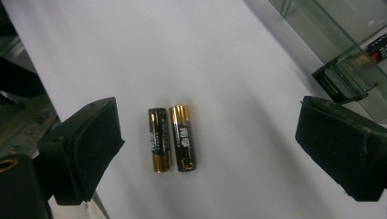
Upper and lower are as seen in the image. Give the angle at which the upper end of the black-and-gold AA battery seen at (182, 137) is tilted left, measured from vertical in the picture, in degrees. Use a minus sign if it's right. 6
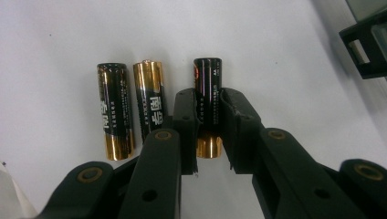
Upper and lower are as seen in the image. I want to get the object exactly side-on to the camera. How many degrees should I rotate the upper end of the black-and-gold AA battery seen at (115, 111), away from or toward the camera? Turn it away from the camera by 8 degrees.
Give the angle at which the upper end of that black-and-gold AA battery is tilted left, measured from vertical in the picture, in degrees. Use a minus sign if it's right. 6
